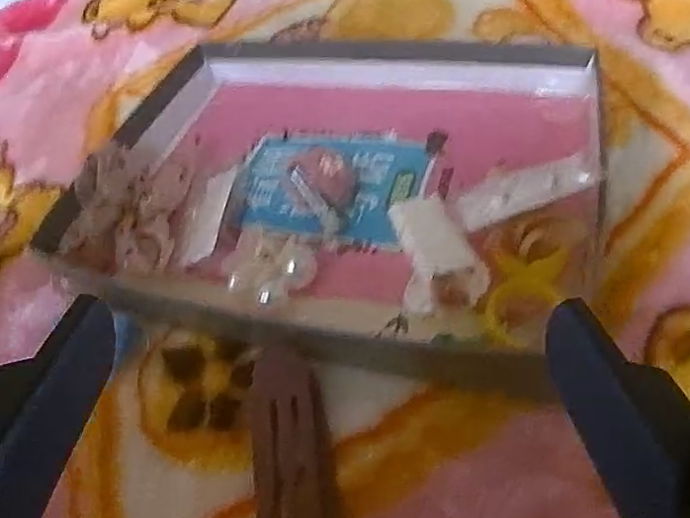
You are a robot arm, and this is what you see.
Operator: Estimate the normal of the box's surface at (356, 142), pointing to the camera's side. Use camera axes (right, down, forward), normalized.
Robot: (-0.19, -0.63, -0.75)
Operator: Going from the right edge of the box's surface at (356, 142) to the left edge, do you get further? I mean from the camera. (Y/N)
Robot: Y
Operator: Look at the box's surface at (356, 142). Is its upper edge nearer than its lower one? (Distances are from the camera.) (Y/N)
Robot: N
